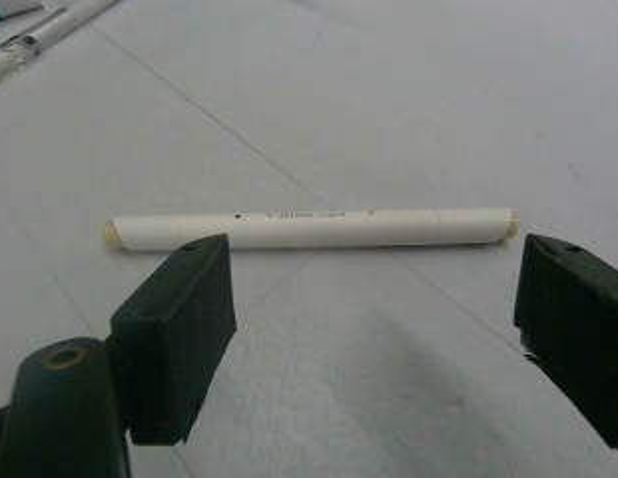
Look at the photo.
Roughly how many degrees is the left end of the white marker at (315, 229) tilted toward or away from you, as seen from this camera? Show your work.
Ends: left (104, 230); right (517, 229)
Axis, right to left (right, down, forward): (-1.00, 0.00, 0.06)
Result: away by 3 degrees
